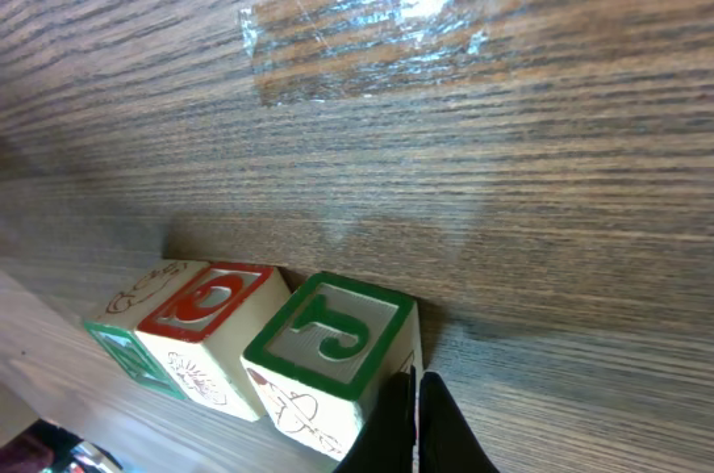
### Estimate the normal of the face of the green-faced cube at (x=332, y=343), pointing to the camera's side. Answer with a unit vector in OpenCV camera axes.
(-0.17, -0.78, -0.60)

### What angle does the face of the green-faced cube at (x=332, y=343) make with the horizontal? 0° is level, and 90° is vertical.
88°

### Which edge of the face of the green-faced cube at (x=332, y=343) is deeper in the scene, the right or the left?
Left

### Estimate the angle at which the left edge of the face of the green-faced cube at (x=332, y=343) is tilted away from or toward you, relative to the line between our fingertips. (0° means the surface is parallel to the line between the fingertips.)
Away by 5°

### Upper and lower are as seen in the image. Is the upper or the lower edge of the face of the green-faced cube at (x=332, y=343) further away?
Upper

